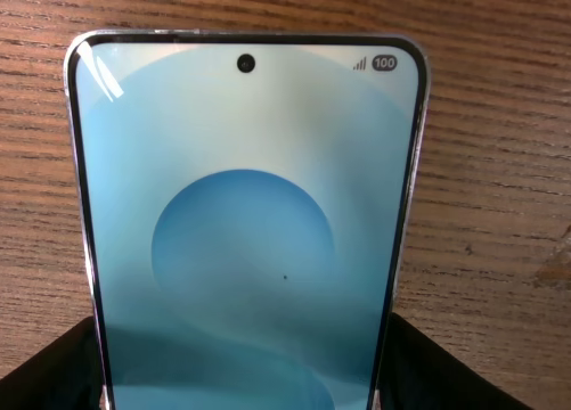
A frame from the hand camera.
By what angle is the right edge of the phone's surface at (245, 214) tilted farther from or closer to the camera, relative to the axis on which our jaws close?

1 deg farther.

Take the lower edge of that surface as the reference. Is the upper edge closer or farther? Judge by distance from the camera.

Closer.

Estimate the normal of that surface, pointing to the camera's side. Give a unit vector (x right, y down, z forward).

[0.13, 0.29, -0.95]

